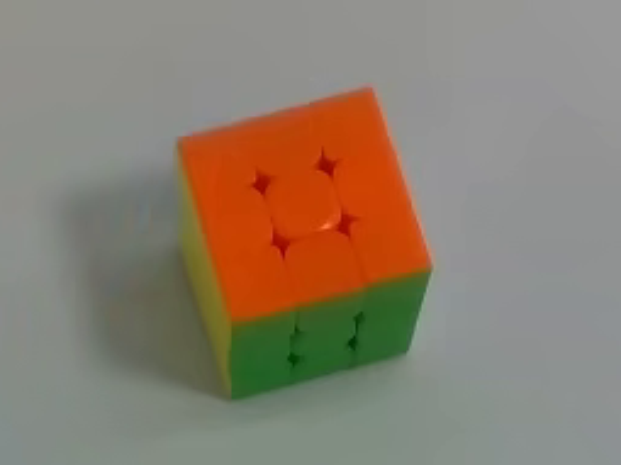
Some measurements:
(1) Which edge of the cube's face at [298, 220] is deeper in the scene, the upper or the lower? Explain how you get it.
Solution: Normal (right, down, forward): [0.04, -0.41, -0.91]
Result: upper
